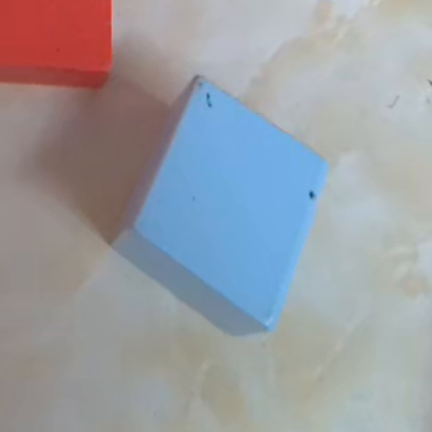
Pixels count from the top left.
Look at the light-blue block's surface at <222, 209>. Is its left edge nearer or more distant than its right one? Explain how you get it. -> Normal (right, down, forward): (0.22, -0.10, -0.97)
Result: nearer
